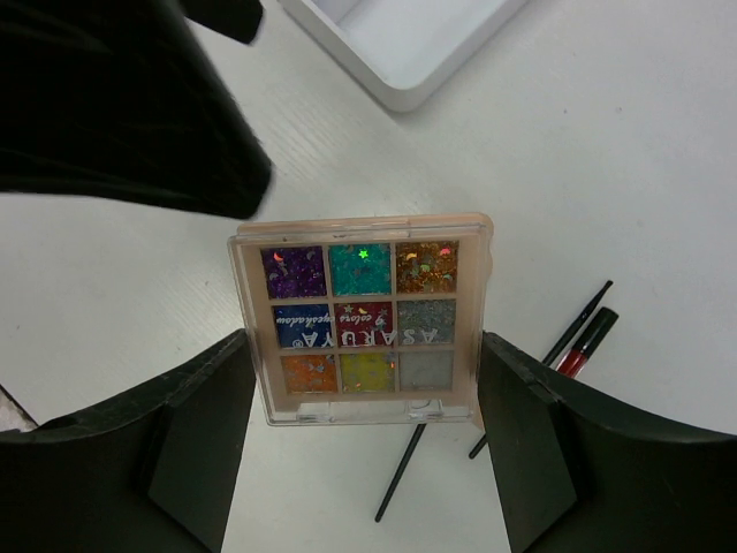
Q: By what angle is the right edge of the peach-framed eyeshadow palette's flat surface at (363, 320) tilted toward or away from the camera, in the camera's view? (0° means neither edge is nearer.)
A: toward the camera by 4 degrees
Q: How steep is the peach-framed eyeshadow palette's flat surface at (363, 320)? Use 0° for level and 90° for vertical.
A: 27 degrees
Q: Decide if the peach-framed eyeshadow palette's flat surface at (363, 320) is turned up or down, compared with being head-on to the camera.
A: down
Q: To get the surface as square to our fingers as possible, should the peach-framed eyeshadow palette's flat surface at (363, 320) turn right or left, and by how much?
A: turn it right by 2 degrees
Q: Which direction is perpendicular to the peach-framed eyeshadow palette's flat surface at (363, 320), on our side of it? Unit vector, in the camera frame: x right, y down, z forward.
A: (-0.04, 0.43, -0.90)
